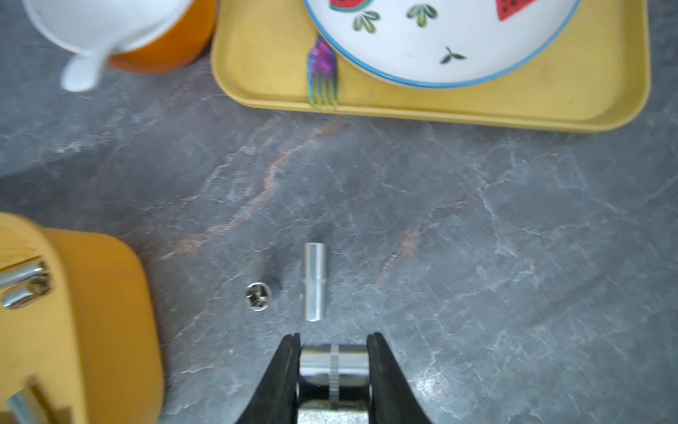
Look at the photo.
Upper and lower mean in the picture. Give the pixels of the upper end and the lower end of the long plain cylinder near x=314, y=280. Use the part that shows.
x=314, y=242 and x=314, y=321
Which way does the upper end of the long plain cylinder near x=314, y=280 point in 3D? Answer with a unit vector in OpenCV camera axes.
(-0.01, -1.00, 0.09)
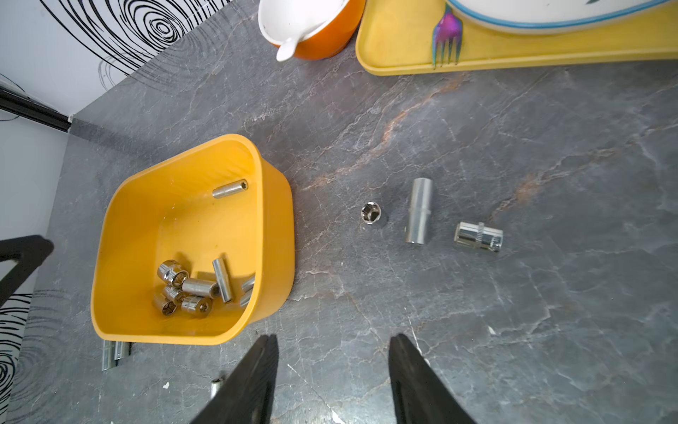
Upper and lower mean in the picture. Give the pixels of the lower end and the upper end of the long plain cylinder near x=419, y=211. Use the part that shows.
x=415, y=244 and x=424, y=177
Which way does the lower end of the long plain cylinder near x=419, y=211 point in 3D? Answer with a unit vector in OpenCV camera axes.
(-0.18, 0.98, -0.10)
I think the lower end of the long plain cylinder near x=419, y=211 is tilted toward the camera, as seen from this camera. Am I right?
Yep
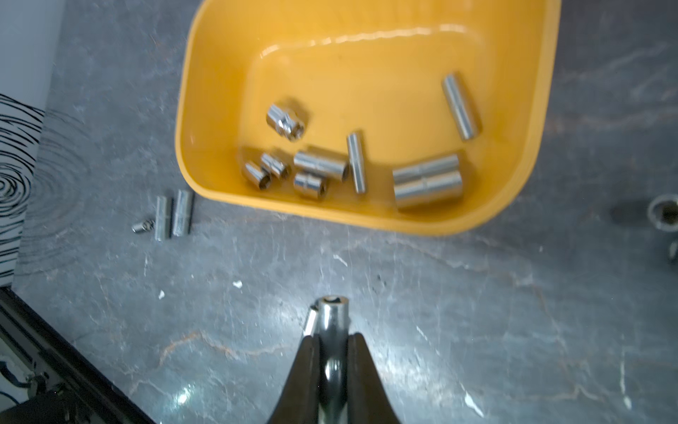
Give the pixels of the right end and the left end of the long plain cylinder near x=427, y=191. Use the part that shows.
x=462, y=182 and x=395, y=198
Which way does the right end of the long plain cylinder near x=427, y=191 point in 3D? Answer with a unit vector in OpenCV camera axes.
(0.93, -0.20, -0.30)
